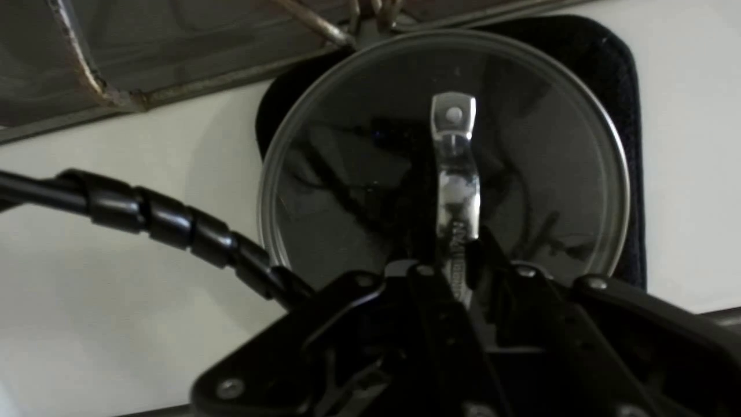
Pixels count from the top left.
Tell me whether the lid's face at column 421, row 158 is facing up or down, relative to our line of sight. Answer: down
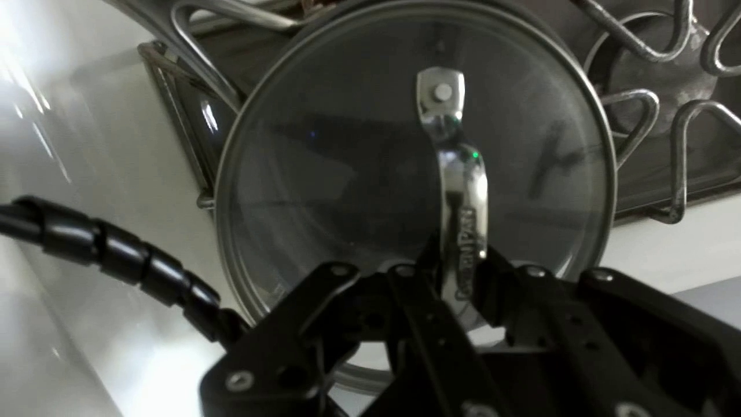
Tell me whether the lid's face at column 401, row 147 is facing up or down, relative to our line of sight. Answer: down
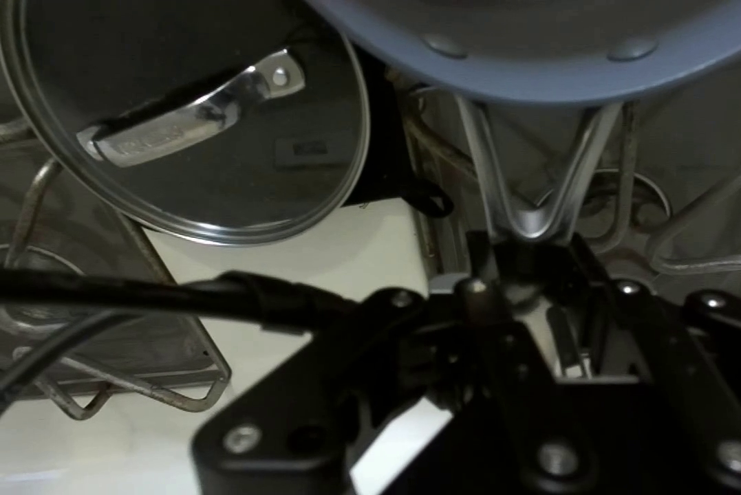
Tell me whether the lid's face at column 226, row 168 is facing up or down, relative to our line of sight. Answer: down
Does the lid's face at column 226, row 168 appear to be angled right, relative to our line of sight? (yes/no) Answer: no
